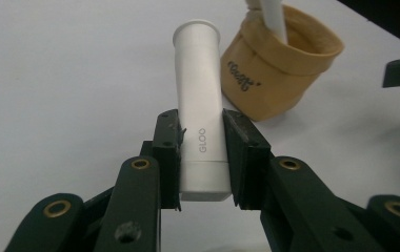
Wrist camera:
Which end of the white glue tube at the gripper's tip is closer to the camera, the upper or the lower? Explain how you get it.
Ends: lower <207, 201>; upper <193, 20>
Axis, upper to lower (right, down, forward): (0.06, 0.91, -0.41)
Result: lower
